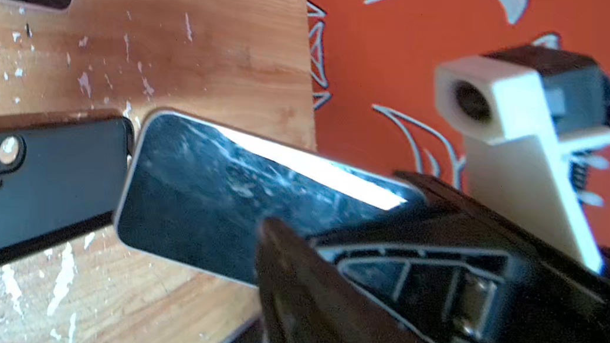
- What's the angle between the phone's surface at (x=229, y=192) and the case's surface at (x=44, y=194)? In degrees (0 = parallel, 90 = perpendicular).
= 44°
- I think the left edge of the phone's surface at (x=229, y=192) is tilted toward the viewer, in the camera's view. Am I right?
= Yep
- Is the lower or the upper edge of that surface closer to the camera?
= The upper edge
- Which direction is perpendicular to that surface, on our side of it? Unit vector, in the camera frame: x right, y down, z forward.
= [0.48, 0.38, -0.79]
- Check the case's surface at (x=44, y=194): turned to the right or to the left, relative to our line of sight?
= To the right
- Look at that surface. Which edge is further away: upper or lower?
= The lower edge
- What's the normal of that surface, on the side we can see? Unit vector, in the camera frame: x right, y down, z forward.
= [0.95, 0.09, -0.30]
